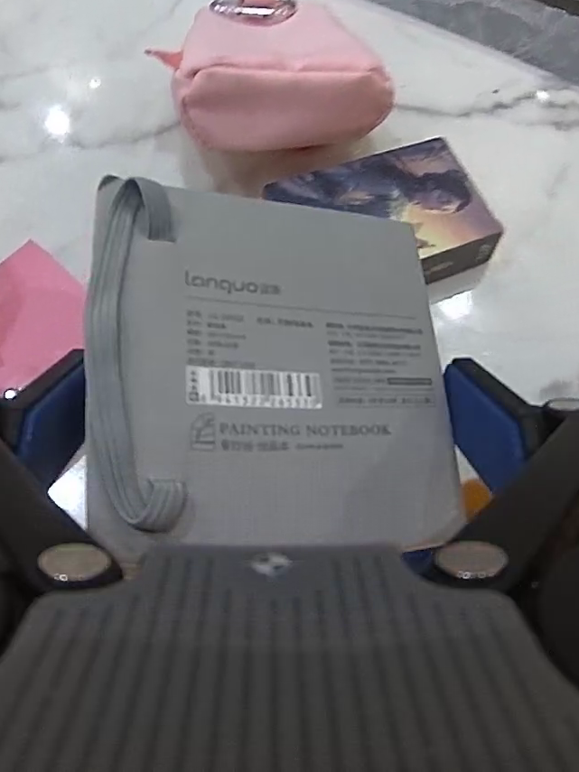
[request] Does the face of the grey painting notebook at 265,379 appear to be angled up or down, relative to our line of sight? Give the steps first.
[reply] Normal (right, down, forward): [0.38, -0.30, -0.87]
Result: Up.
